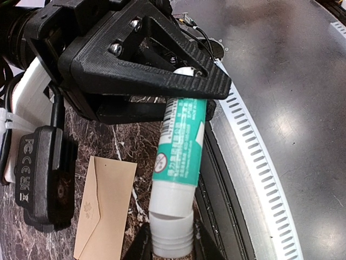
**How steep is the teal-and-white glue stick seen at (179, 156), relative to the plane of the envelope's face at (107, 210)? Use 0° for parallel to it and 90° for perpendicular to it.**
1 degree

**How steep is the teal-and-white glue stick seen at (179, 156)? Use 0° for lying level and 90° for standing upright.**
1 degree

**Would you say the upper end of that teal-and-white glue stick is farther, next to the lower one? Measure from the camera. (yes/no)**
yes

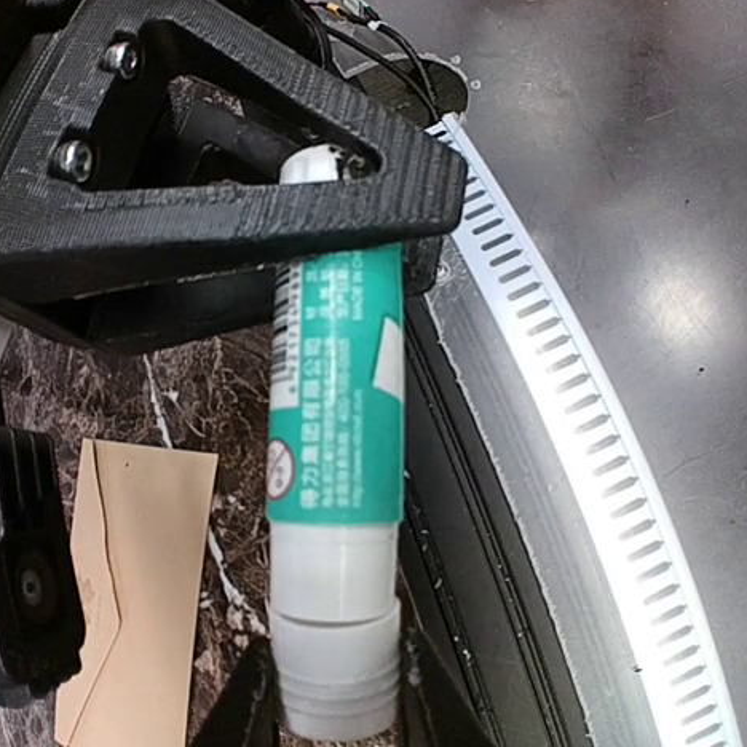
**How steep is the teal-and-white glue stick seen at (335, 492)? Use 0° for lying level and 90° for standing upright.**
7 degrees

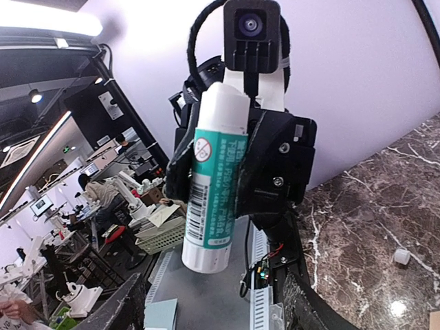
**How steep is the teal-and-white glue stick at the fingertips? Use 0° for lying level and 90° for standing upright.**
51 degrees

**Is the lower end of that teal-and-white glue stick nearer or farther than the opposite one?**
farther

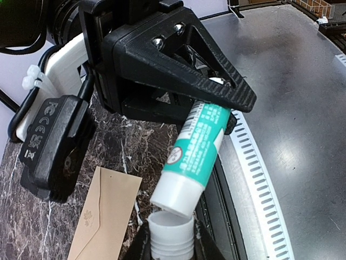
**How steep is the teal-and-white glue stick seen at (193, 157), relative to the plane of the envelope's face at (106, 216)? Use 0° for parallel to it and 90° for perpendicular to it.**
1 degree

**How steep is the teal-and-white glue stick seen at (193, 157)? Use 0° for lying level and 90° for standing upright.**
1 degree

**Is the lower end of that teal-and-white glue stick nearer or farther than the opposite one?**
nearer

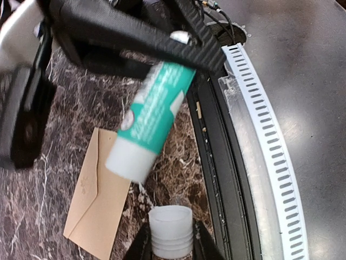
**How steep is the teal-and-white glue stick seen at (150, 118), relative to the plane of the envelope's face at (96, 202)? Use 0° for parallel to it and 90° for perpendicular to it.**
3 degrees

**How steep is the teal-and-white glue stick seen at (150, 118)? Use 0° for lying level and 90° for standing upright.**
3 degrees

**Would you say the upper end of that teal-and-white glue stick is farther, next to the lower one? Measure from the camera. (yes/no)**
yes

